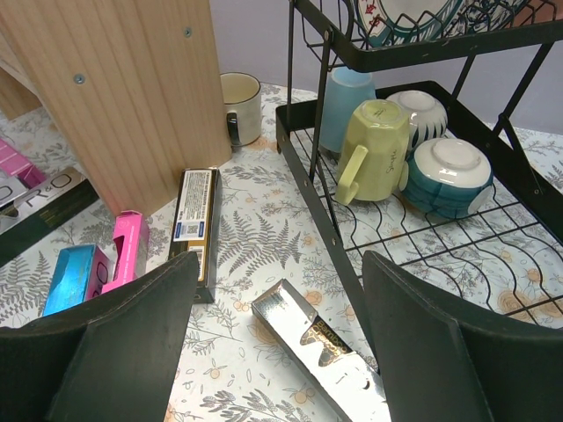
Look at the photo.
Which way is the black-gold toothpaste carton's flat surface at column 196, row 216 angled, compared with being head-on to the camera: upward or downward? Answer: Upward.
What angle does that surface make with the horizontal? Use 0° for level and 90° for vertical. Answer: 1 deg.
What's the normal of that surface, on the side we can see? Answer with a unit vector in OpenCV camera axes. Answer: (0.00, -0.64, -0.77)
